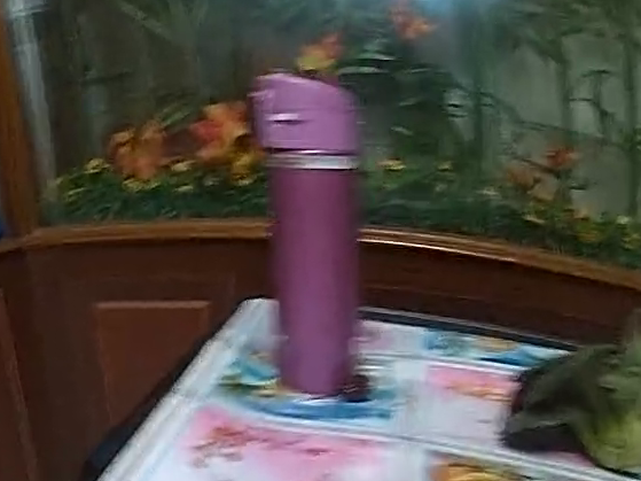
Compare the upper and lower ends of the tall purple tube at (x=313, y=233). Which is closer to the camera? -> The upper end
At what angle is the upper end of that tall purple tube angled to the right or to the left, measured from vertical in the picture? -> To the left by 1°
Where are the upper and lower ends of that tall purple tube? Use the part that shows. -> (x=305, y=74) and (x=312, y=395)
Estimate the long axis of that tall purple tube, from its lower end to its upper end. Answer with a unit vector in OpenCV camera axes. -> x=0.03, y=-0.98, z=-0.19
